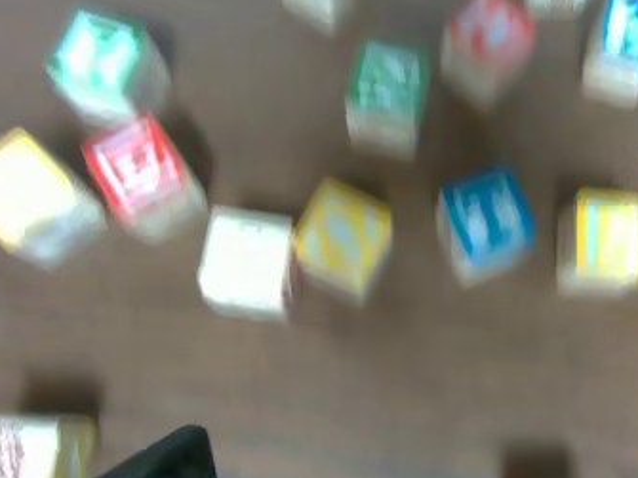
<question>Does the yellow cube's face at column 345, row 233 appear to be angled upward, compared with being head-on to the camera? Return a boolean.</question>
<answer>True</answer>
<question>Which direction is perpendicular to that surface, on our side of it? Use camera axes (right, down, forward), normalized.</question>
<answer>[-0.09, -0.22, -0.97]</answer>
